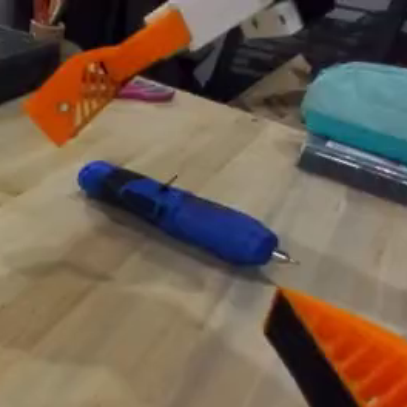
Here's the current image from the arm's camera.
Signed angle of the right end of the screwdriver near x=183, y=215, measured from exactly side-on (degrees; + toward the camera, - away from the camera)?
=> 15
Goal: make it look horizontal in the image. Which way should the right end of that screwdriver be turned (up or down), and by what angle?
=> Turn it 23 deg up.
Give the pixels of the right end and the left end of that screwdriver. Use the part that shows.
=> x=295, y=264 and x=80, y=171
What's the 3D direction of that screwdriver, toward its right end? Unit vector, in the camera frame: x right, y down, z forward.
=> x=0.89, y=0.40, z=-0.23
